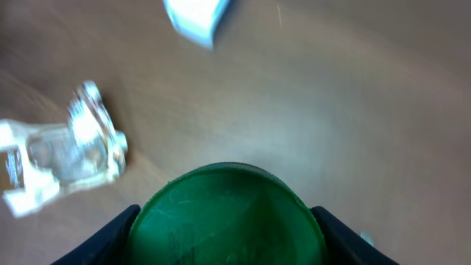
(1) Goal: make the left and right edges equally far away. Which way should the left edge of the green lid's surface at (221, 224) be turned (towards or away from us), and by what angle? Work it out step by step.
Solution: Normal (right, down, forward): x=-0.07, y=-0.10, z=-0.99
Result: turn it towards us by 8°
